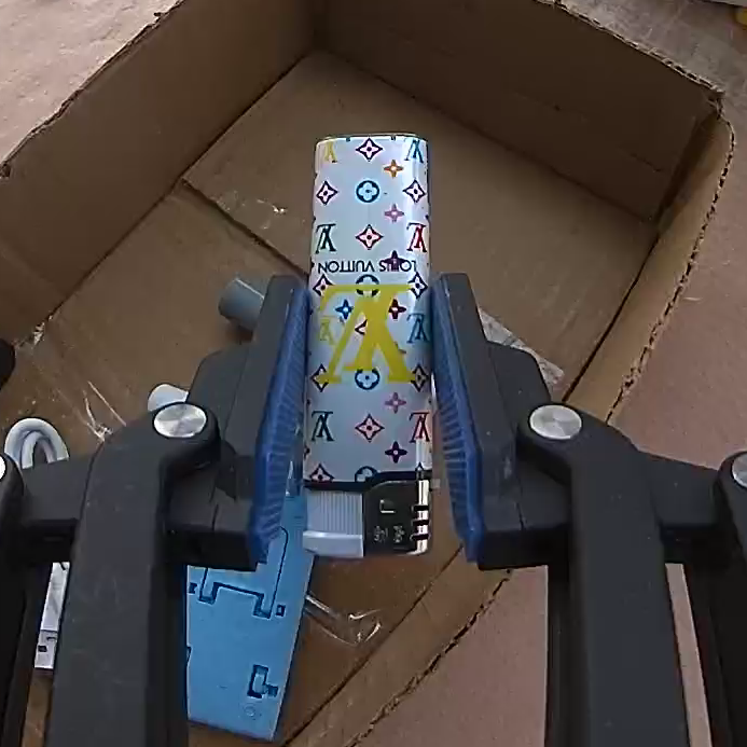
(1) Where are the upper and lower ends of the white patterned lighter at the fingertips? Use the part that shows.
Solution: (x=372, y=134) and (x=363, y=556)
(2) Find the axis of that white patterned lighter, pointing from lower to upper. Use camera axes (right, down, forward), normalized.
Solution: (0.02, -0.99, 0.14)
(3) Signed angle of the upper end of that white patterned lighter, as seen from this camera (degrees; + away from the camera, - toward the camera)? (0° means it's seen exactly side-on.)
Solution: 11
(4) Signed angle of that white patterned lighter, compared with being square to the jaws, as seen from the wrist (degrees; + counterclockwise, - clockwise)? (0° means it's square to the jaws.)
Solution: -2
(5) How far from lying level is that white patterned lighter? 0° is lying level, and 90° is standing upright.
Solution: 7°
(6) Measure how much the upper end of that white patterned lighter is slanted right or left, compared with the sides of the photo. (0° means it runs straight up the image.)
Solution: right by 1°
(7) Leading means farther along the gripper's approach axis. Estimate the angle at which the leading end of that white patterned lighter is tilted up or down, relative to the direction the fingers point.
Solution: up by 46°
